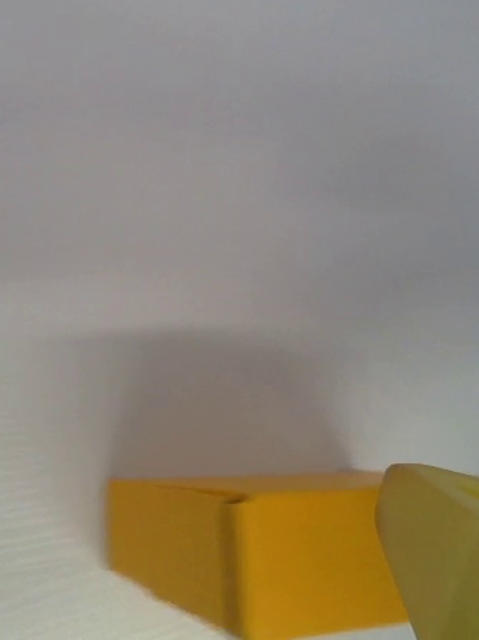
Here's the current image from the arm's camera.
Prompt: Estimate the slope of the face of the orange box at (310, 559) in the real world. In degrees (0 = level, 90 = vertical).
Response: 2 degrees

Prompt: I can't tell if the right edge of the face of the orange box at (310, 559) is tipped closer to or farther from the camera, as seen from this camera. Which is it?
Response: farther

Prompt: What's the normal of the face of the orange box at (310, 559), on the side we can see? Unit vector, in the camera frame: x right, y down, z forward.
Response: x=0.59, y=-0.16, z=-0.79

